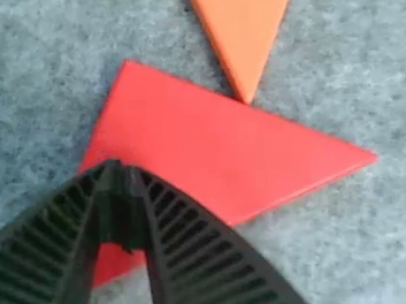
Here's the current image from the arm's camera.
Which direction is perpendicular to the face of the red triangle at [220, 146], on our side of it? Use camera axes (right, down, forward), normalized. (0.04, -0.03, -1.00)
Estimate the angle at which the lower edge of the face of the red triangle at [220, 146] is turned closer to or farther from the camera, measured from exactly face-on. closer by 2°
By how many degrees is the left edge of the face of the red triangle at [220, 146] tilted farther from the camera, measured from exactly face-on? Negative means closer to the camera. -4
